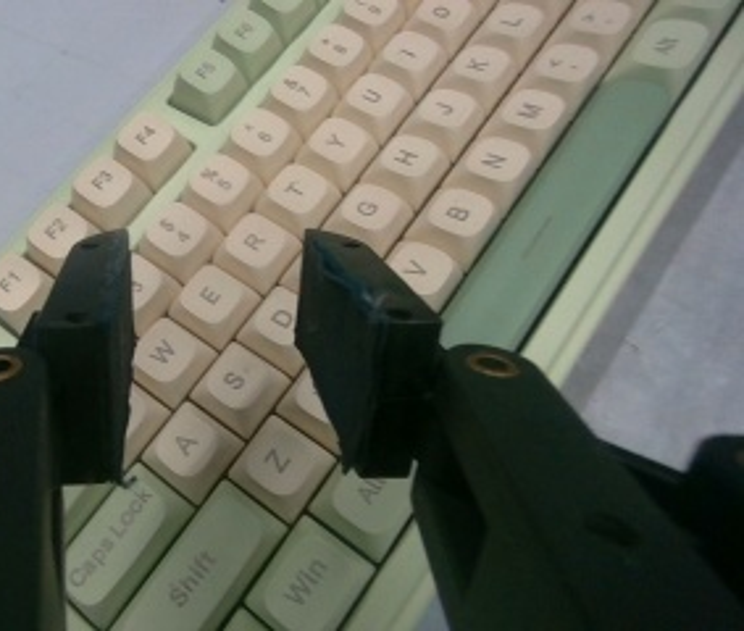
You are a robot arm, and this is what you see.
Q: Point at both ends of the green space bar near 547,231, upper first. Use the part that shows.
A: 653,81 and 461,353
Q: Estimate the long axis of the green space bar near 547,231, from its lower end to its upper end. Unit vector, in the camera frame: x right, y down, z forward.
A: x=0.54, y=-0.74, z=0.39
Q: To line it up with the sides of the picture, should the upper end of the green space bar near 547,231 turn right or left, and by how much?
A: Turn it left by 35°.
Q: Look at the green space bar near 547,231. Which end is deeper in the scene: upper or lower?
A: Upper.
